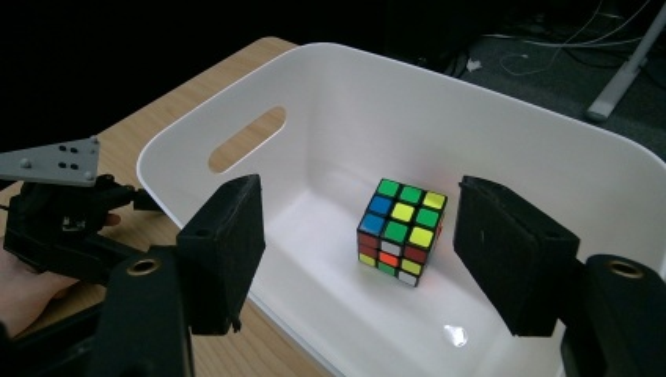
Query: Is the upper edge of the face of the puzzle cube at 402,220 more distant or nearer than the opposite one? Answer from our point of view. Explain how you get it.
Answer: Normal (right, down, forward): x=-0.10, y=-0.63, z=-0.77
Result: More distant
